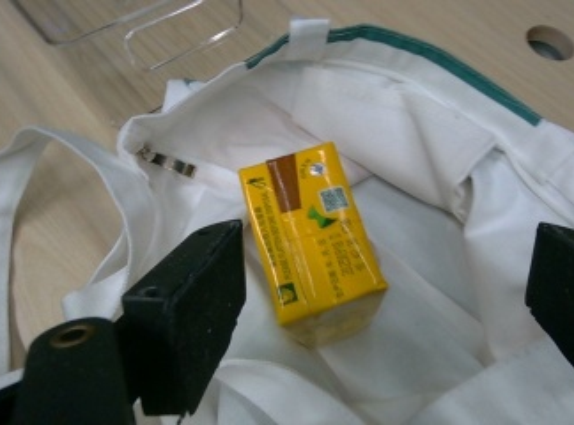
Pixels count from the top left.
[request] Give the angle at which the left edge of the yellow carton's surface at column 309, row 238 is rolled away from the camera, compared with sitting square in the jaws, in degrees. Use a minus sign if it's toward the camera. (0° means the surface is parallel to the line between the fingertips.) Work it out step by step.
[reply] Normal (right, down, forward): (-0.12, -0.38, -0.92)
Line between the fingertips: (0.99, 0.01, -0.15)
Result: -1
